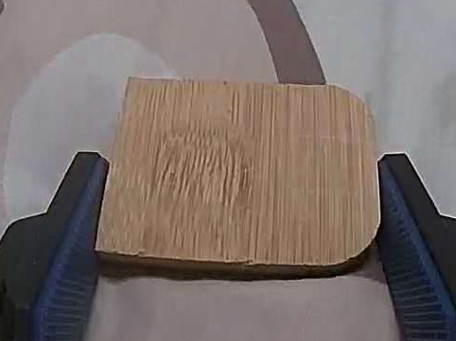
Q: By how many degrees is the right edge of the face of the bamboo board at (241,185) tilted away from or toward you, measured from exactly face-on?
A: Toward me by 1 degree
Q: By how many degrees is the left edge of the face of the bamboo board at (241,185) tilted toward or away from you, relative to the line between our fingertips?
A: Away from me by 1 degree
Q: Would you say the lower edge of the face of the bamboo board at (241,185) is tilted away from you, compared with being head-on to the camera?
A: No
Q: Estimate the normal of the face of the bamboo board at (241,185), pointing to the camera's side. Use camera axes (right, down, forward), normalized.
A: x=-0.03, y=-0.48, z=-0.88
